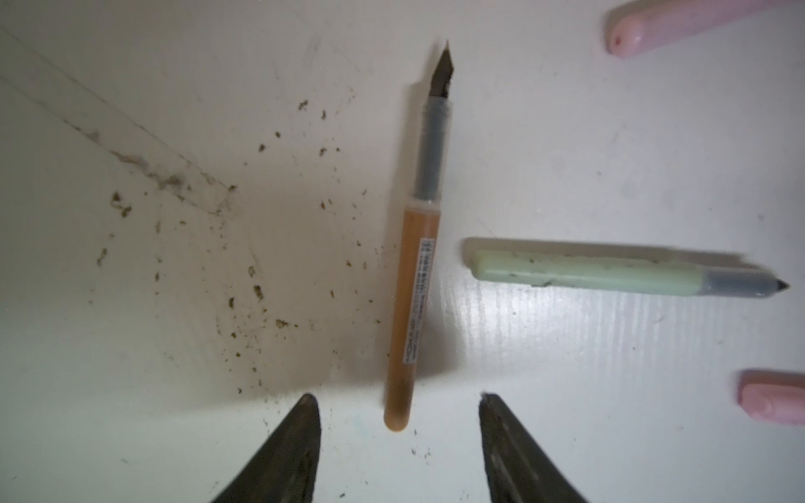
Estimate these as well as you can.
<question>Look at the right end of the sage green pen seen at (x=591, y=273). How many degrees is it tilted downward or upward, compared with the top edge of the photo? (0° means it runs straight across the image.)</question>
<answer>4° down</answer>
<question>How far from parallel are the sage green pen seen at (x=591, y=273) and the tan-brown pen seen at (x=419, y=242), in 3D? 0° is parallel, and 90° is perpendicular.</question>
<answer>87°</answer>
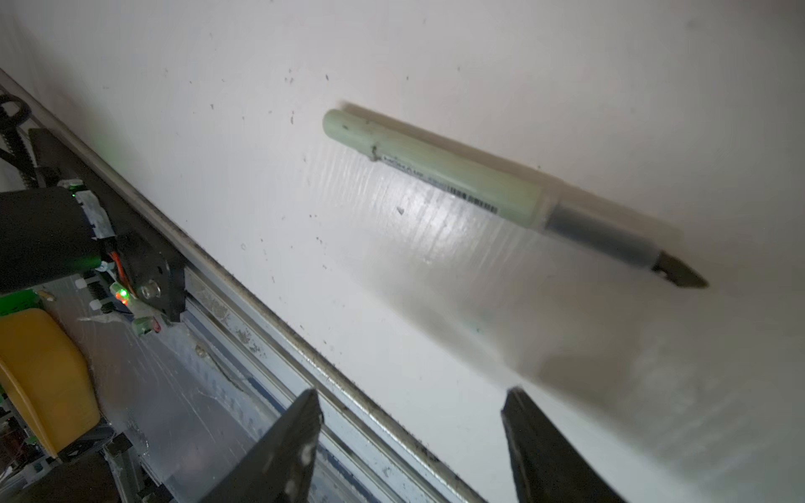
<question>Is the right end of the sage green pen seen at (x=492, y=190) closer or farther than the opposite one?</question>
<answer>closer</answer>
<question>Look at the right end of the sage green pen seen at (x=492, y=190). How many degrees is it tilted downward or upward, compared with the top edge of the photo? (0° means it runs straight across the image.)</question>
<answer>24° down</answer>
